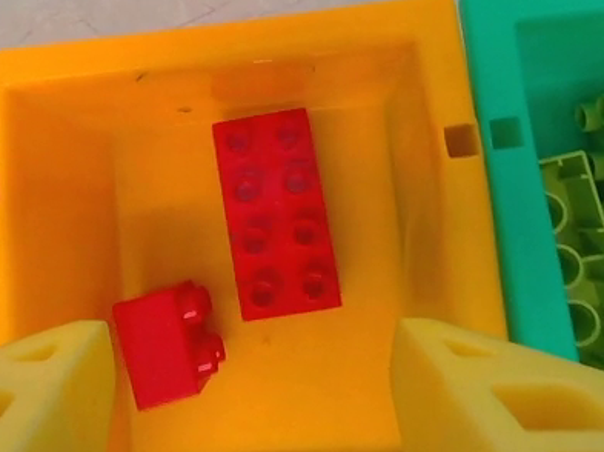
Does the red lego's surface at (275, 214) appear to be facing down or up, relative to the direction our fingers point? Up.
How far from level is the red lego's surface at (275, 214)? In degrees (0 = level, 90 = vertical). 2 degrees.
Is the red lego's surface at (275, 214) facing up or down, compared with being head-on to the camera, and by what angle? Down by 1 degree.
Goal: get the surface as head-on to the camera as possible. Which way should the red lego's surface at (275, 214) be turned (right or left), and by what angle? Turn it right by 4 degrees.
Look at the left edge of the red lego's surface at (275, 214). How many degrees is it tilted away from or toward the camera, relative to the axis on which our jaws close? Away from the camera by 7 degrees.
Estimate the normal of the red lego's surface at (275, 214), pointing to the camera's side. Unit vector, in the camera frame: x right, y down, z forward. (-0.03, 0.04, -1.00)
